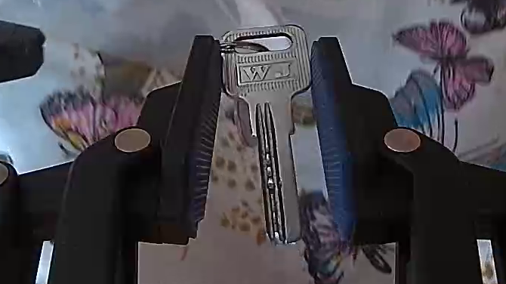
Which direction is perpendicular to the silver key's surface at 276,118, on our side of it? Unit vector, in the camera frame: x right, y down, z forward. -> [-0.03, -0.25, -0.97]
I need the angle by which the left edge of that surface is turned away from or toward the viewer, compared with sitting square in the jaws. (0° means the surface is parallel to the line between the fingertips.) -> 1° away
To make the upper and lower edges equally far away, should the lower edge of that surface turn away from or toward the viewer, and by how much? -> Turn it 17° away from the viewer
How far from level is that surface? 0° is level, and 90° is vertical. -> 14°
